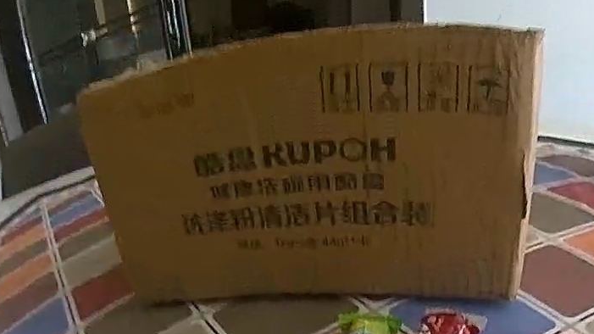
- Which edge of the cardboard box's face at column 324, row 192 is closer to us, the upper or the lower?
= the upper edge
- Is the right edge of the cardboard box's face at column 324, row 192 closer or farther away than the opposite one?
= closer
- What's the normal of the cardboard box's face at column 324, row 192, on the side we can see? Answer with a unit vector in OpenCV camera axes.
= x=-0.29, y=0.34, z=-0.89
